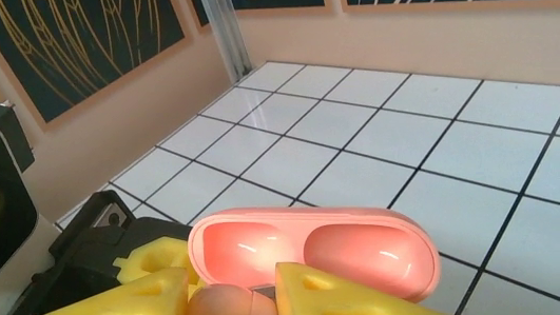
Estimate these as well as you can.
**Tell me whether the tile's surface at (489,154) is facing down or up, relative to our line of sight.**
up

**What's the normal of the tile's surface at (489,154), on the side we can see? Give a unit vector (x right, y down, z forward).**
[-0.25, -0.77, -0.58]

